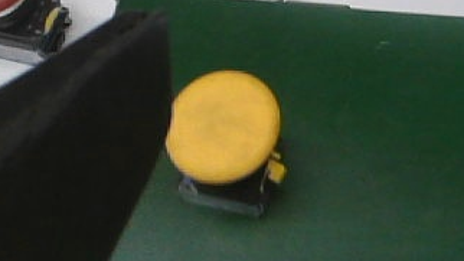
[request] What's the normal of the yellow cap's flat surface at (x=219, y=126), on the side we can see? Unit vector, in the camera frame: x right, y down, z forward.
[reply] x=-0.03, y=-0.25, z=-0.97
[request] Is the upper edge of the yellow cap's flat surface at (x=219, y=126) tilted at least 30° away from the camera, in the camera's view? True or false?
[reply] false
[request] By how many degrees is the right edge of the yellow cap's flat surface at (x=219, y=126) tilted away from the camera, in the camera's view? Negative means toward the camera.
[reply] -3
